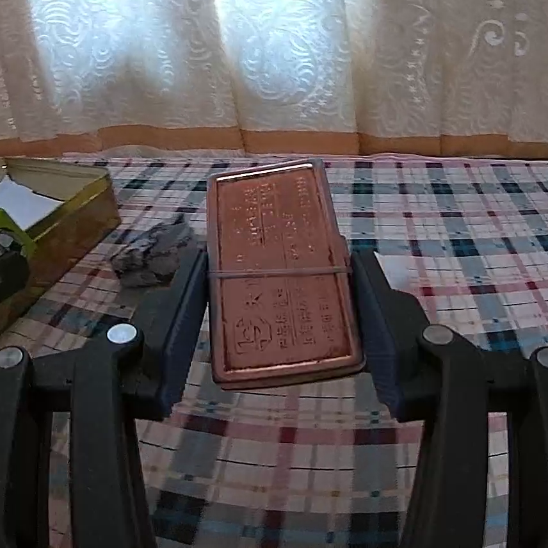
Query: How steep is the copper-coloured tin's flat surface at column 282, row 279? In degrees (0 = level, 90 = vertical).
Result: 26°
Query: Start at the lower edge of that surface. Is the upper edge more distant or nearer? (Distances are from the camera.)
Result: More distant
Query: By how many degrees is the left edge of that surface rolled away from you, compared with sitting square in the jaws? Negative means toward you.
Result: 8
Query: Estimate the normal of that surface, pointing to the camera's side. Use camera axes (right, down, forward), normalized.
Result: [-0.14, -0.43, -0.89]
